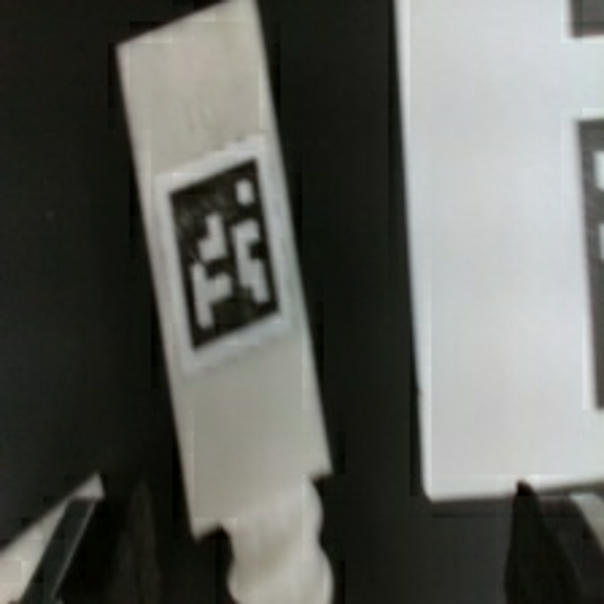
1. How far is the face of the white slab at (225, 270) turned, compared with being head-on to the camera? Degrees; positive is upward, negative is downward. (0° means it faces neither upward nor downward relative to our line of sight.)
5
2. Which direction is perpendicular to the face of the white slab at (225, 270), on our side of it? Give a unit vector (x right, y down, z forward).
x=0.05, y=-0.05, z=-1.00
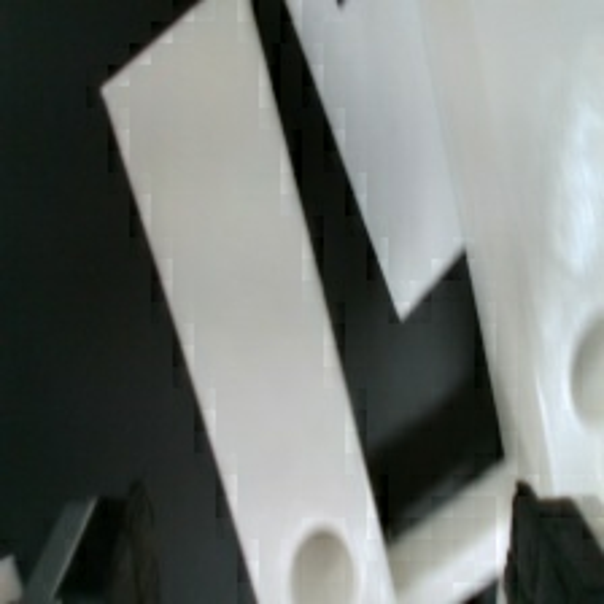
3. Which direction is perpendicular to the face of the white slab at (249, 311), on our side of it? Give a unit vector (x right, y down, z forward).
x=0.02, y=0.26, z=-0.97
